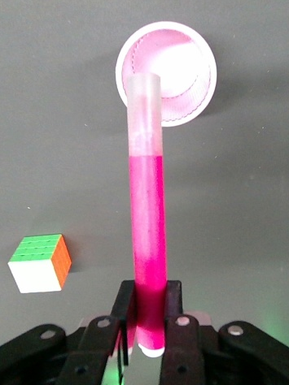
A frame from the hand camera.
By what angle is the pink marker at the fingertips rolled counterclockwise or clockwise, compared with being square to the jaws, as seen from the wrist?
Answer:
1° counterclockwise
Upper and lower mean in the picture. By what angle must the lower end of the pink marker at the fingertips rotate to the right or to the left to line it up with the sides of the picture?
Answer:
Turn it 2° to the left
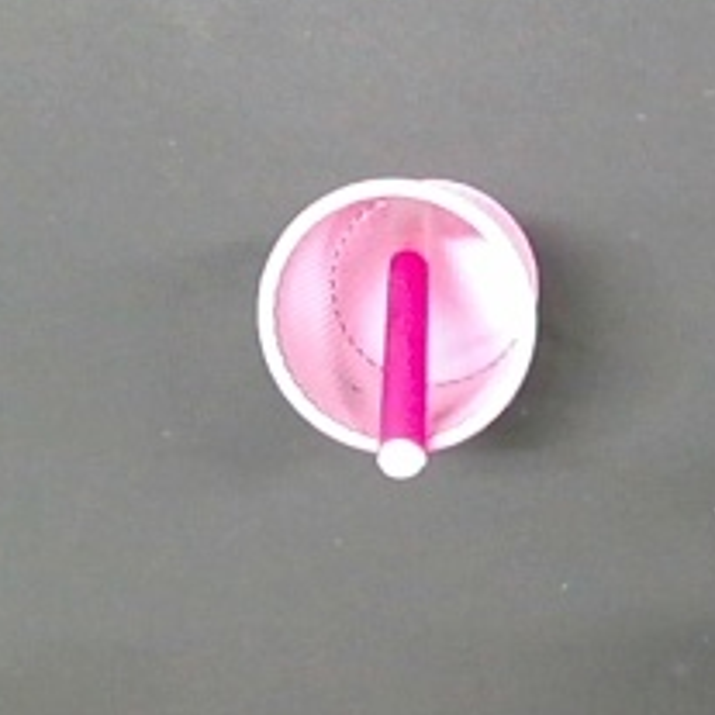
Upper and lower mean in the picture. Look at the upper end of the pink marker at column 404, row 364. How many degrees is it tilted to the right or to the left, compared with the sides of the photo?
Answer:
2° to the right
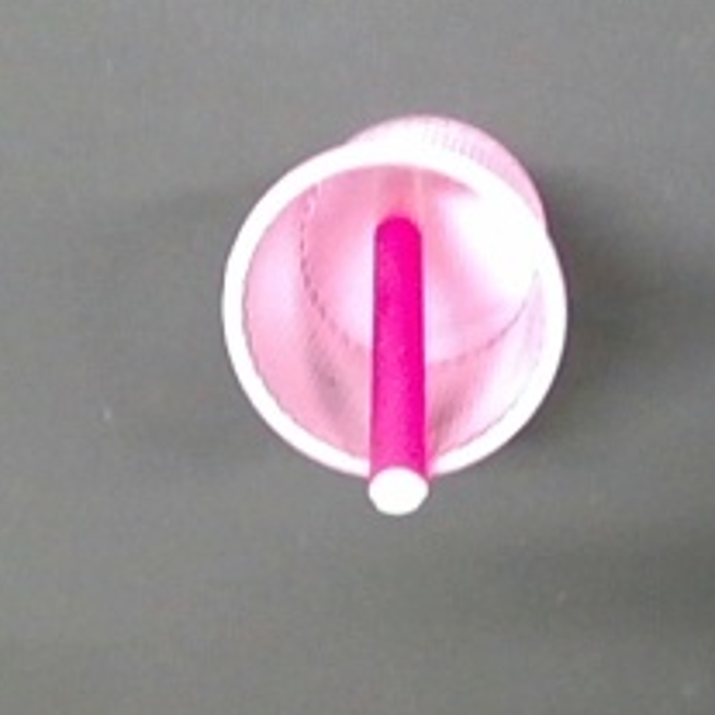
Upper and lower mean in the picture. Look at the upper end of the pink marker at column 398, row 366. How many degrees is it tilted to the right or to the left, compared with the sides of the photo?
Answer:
1° to the left
